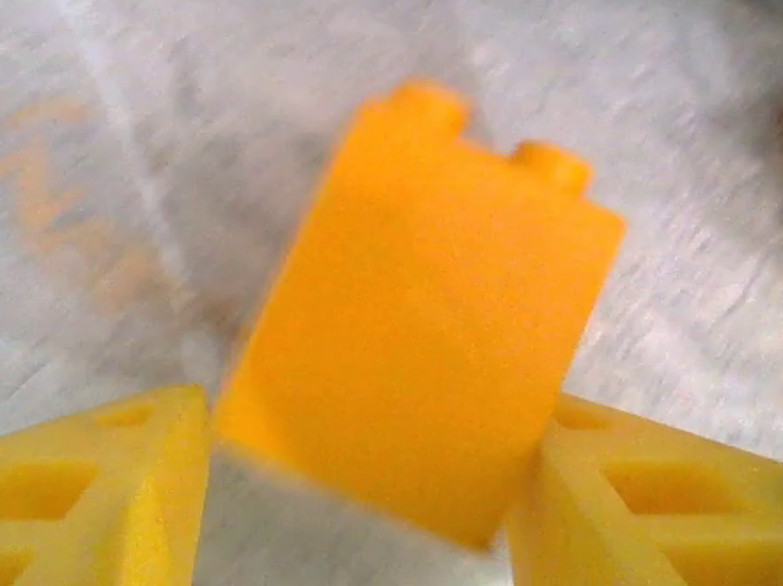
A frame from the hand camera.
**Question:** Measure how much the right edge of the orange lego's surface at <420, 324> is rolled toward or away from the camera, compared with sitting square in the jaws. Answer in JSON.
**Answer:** {"direction": "away", "degrees": 2}

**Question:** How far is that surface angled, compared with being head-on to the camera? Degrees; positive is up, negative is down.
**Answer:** -10

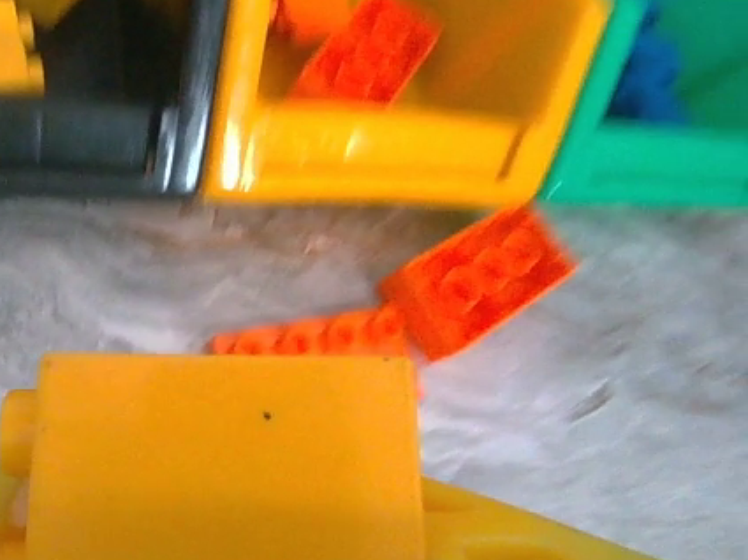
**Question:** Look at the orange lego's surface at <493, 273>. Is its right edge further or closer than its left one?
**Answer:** further

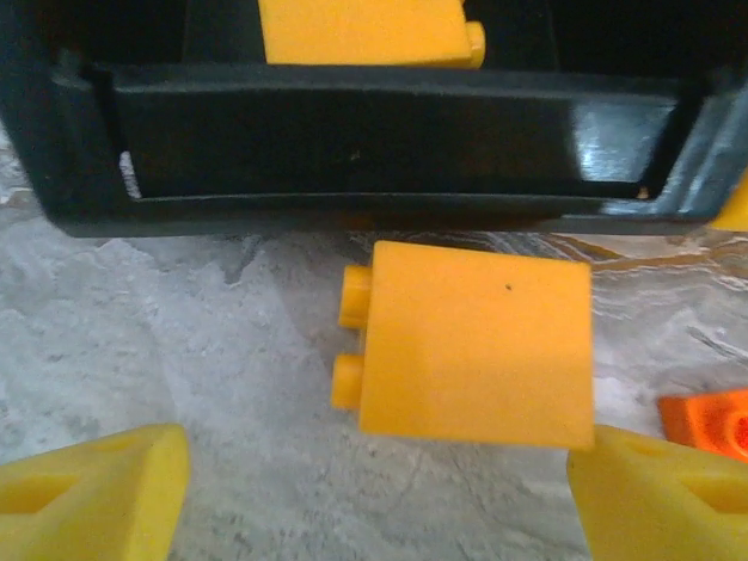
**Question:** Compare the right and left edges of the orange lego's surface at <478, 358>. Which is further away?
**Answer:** right

